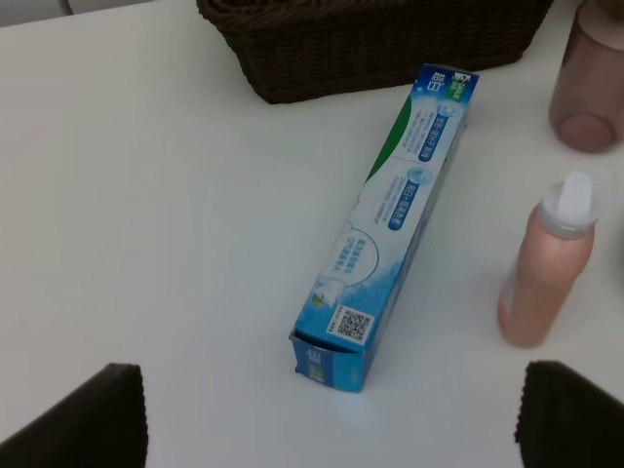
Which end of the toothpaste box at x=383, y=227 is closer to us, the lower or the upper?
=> The lower end.
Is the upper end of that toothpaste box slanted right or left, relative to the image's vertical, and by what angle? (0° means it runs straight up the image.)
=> 24° right.
